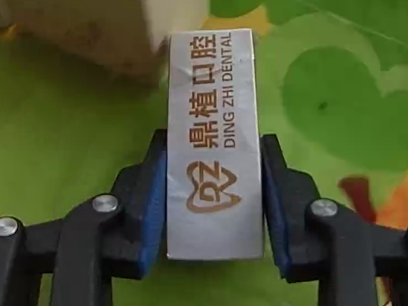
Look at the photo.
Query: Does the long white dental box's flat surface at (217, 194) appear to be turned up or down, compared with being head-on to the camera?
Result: up
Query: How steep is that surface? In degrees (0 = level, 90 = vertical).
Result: 5 degrees
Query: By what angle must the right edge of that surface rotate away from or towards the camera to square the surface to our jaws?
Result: turn it 2 degrees away from the camera
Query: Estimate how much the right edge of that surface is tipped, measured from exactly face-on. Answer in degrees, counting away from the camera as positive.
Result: -2
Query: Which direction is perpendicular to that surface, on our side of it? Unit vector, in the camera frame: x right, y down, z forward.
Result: [-0.06, -0.34, -0.94]
